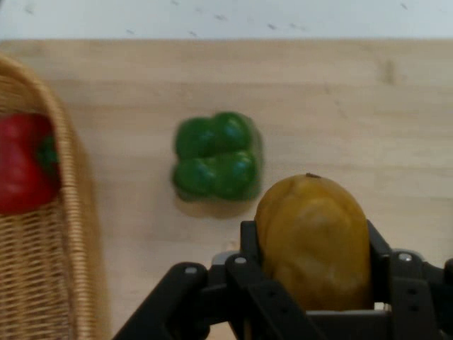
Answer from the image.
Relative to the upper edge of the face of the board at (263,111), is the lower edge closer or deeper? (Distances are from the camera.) Closer
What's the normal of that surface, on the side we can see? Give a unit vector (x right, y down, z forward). [-0.16, -0.32, -0.93]
